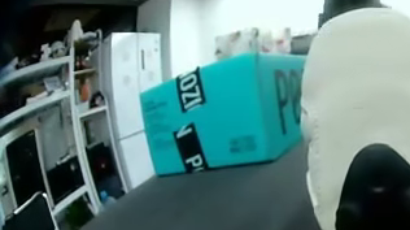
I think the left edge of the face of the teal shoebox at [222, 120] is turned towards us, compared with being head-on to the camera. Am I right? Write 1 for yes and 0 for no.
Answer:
0
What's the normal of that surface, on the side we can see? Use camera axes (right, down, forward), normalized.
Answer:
(-0.61, 0.18, -0.78)
